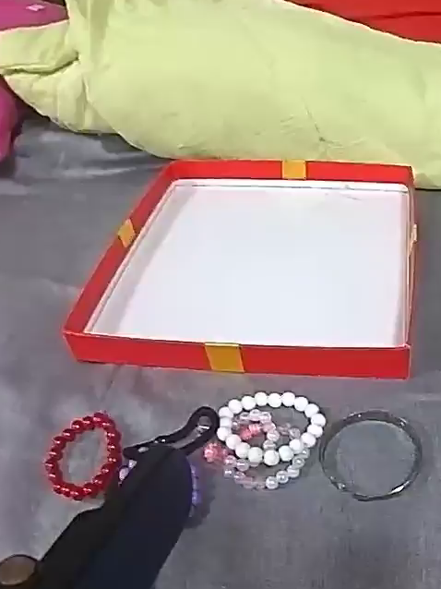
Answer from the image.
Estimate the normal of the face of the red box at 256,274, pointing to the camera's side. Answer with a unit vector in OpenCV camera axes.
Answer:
(-0.17, -0.76, -0.63)
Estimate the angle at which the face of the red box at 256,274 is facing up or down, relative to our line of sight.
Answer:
52° up
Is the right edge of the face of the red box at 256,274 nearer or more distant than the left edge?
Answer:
nearer
